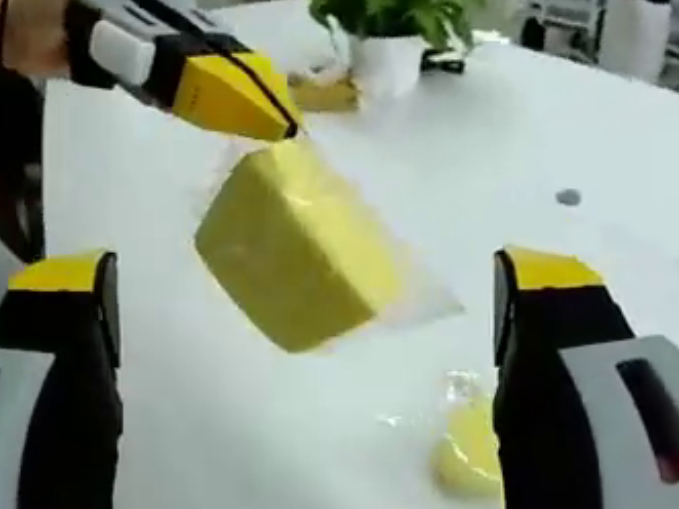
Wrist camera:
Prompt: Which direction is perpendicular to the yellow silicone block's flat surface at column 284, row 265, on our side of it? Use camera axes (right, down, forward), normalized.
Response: [-0.48, 0.36, -0.80]

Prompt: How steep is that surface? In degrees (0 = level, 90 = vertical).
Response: 73°.

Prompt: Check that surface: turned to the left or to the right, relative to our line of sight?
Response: Left.

